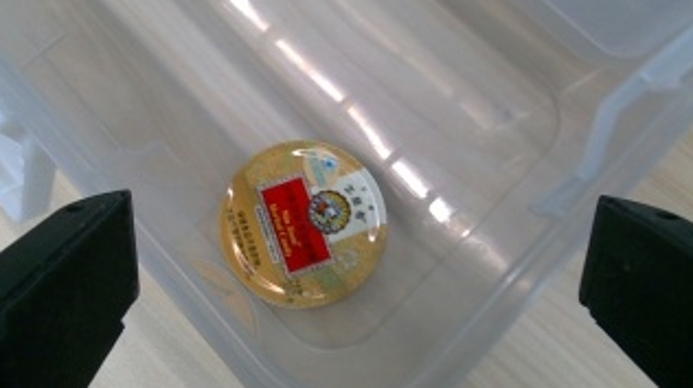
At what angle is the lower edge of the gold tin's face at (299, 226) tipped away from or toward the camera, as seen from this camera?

toward by 5°

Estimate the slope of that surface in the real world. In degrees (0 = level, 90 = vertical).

3°

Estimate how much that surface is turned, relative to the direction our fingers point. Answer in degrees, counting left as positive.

0

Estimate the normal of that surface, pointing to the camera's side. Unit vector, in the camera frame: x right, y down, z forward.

x=0.08, y=-0.15, z=-0.98

